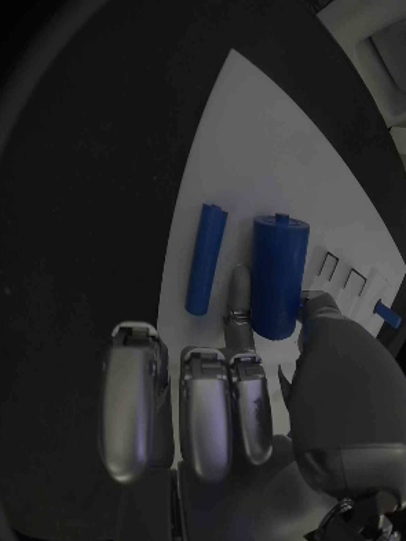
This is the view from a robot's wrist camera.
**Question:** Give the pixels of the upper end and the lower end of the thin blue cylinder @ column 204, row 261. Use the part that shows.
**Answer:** column 216, row 206 and column 194, row 316

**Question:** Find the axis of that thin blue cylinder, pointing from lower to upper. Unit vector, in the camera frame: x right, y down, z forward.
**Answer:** (0.22, -0.94, -0.27)

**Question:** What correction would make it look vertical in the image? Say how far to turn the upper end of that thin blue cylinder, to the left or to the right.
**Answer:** turn it 11° to the left

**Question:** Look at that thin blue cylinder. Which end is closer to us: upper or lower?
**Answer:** the upper end

